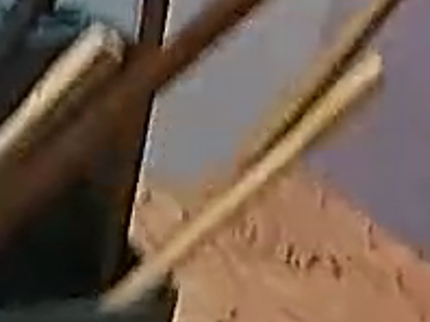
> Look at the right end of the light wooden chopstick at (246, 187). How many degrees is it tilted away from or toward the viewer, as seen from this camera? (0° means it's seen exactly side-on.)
11 deg toward the viewer.
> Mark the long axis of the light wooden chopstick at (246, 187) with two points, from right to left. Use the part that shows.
(380, 59) and (108, 311)
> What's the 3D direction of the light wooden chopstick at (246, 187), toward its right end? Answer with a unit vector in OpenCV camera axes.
(0.73, -0.65, -0.20)
